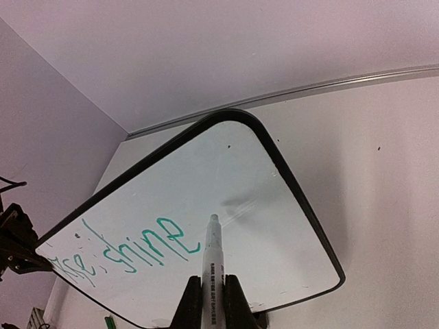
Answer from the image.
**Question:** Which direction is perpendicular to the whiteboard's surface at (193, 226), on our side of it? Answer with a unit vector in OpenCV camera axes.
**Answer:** [-0.06, 0.48, -0.87]

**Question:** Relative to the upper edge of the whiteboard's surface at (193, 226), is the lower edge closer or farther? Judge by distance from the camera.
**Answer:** farther

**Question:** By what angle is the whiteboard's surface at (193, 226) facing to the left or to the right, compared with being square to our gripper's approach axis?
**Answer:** left by 5 deg

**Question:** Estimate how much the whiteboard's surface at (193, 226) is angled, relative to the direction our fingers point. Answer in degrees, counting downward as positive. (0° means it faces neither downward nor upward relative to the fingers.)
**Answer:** 3

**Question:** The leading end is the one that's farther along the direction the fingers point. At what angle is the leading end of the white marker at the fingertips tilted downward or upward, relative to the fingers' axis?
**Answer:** down by 11 deg

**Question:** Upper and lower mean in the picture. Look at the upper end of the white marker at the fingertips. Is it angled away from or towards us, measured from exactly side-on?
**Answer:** away

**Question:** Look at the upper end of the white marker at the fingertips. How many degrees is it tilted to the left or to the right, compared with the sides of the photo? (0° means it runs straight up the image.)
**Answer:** right by 1 deg

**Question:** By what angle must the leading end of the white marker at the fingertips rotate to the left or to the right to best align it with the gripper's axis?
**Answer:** turn it left by 1 deg

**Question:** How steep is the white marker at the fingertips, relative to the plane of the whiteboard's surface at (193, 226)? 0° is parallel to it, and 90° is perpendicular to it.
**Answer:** 75 deg

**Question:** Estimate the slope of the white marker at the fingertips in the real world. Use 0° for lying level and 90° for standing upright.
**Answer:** 28 deg

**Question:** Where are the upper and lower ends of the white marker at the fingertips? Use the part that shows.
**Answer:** (214, 214) and (212, 328)

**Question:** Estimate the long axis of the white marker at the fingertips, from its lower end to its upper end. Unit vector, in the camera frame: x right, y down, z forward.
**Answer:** [-0.01, -0.26, 0.97]

